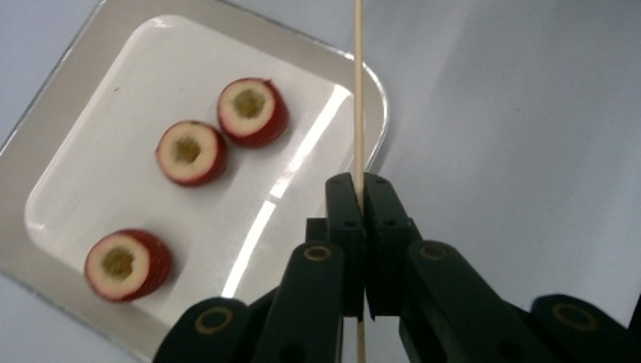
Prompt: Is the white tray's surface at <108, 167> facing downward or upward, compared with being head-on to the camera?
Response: upward

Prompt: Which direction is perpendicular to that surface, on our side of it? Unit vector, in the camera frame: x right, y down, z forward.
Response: [-0.06, -0.16, -0.99]

